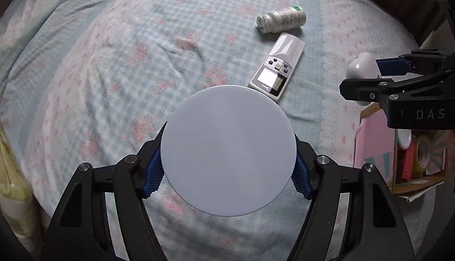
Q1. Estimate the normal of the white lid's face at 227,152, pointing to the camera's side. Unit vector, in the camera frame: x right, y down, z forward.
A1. x=0.06, y=-0.11, z=-0.99

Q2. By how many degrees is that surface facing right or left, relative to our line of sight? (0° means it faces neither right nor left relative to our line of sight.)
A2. 3° right

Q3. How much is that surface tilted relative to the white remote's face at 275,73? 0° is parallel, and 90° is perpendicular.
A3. 6°

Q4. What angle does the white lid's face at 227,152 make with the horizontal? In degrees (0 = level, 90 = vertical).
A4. 5°

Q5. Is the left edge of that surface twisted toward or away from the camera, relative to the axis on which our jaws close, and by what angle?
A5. 2° toward

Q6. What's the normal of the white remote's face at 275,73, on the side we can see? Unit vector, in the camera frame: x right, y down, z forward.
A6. x=0.03, y=-0.22, z=-0.98

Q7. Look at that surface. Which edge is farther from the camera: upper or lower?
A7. upper

